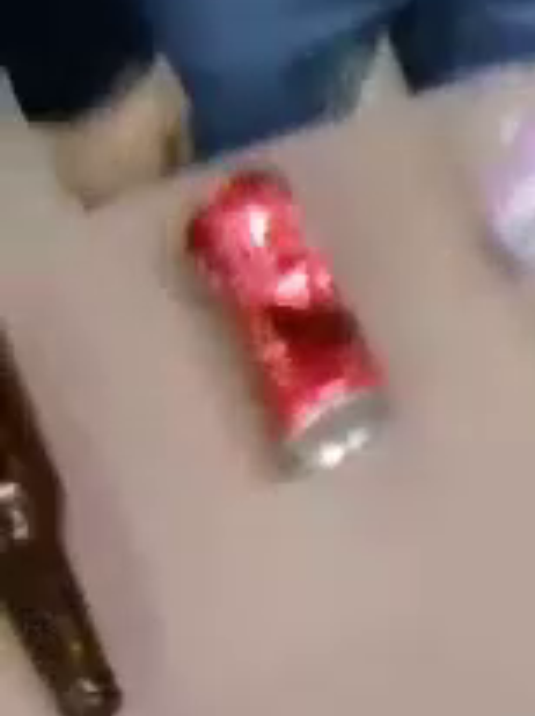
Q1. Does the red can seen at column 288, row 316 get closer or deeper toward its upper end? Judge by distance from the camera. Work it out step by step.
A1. Ends: upper column 227, row 179; lower column 355, row 452
Axis, lower to upper (right, down, forward): (-0.42, -0.80, 0.43)
Result: deeper

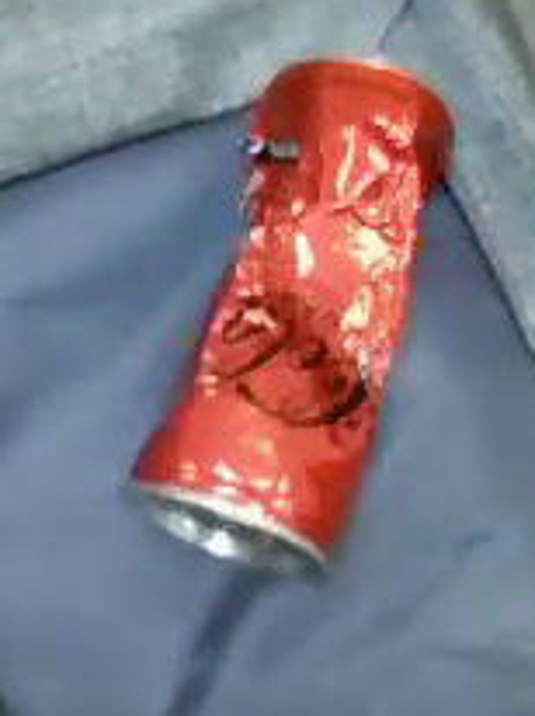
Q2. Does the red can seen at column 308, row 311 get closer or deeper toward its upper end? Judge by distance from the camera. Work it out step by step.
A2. Ends: upper column 374, row 61; lower column 239, row 560
Axis, lower to upper (right, down, forward): (0.25, -0.90, 0.36)
Result: deeper

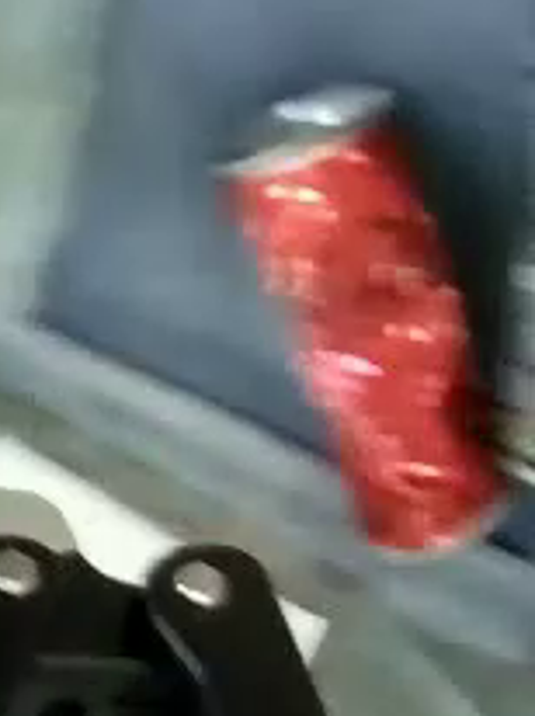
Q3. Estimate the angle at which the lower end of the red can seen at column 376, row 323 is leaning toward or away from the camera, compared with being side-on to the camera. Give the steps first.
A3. Ends: lower column 441, row 553; upper column 291, row 99
Axis, upper to lower (right, down, forward): (0.36, 0.86, 0.35)
Result: 22° away

